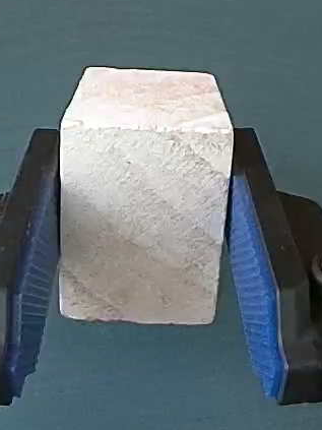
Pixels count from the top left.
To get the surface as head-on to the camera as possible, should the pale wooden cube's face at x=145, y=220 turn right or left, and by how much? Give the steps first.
Normal (right, down, forward): (-0.02, 0.51, -0.86)
Result: turn it 3 deg right
